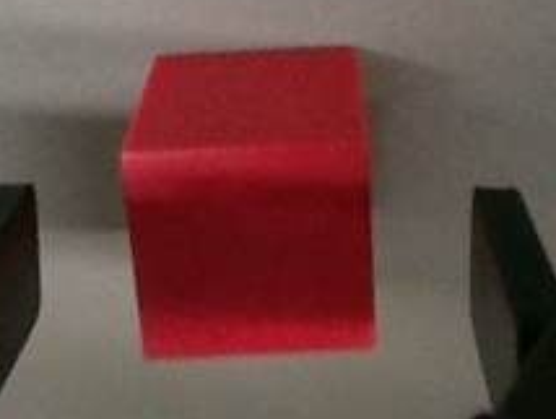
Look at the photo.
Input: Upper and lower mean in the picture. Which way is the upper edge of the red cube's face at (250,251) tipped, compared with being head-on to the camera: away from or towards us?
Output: Towards
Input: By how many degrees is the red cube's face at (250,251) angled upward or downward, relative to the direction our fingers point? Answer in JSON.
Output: {"direction": "down", "degrees": 4}
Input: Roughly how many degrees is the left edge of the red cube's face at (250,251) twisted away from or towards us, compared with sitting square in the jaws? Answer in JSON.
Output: {"direction": "away", "degrees": 1}
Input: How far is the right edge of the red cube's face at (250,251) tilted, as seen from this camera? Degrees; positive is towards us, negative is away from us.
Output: 5
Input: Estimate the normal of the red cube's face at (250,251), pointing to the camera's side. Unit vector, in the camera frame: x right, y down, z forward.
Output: [-0.05, 0.45, -0.89]
